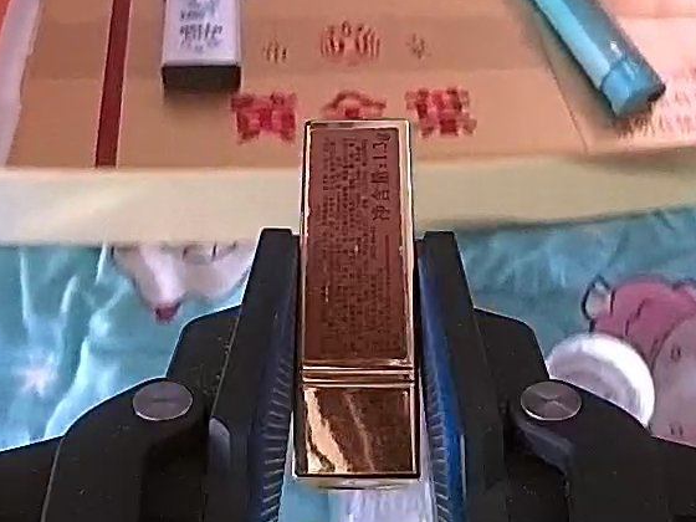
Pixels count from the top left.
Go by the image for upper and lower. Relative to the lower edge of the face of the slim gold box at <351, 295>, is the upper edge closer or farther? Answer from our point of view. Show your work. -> Normal (right, down, forward): (0.05, -0.26, -0.96)
Result: Farther.
